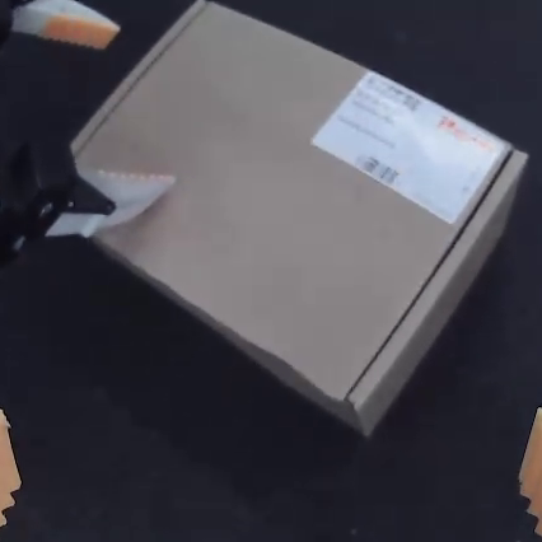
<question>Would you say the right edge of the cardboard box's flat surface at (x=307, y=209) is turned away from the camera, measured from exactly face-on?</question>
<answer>no</answer>
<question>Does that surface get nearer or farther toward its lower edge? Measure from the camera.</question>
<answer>nearer</answer>
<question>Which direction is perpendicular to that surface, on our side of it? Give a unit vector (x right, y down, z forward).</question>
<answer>x=-0.21, y=-0.35, z=-0.91</answer>
